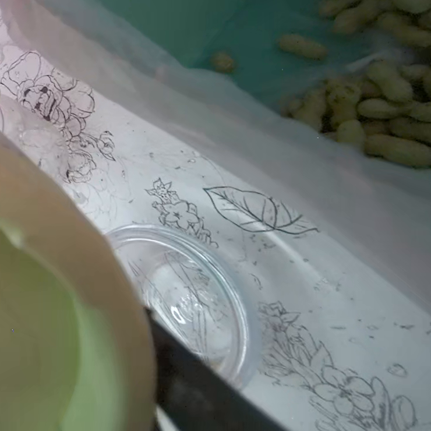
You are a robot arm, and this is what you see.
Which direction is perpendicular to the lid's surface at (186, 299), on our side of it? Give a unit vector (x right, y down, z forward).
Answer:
[-0.13, -0.10, -0.99]
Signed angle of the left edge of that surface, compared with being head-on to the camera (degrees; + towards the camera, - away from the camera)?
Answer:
-11
